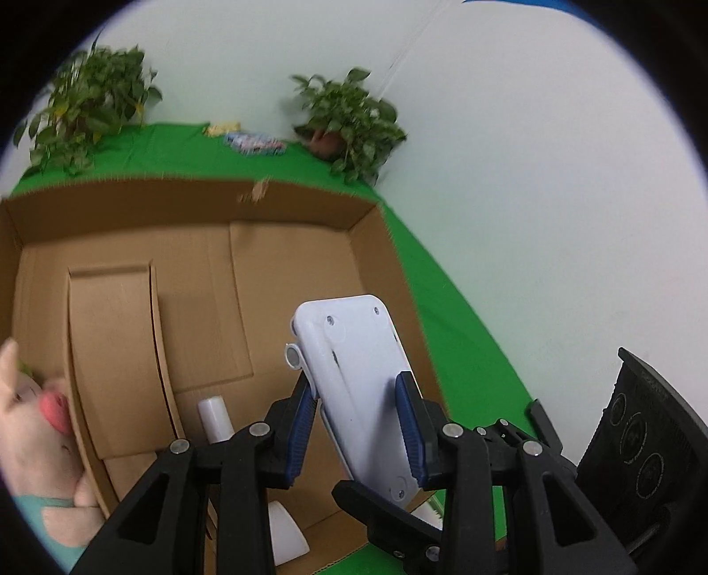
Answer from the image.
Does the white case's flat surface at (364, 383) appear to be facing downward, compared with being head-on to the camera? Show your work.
Normal (right, down, forward): x=0.61, y=-0.44, z=-0.66
Result: No
